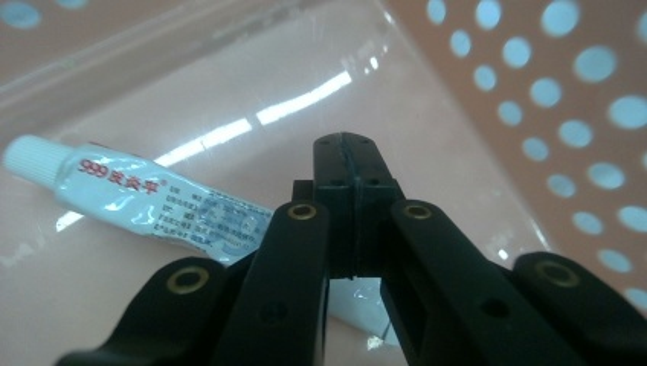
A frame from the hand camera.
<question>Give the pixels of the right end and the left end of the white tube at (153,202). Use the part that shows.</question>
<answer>(262,240) and (6,151)</answer>
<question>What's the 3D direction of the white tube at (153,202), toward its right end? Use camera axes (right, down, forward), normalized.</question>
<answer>[0.93, 0.35, 0.09]</answer>
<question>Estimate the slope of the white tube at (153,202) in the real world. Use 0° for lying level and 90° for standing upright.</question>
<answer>2°.</answer>
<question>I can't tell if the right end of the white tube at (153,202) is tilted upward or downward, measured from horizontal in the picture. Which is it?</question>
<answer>Downward.</answer>
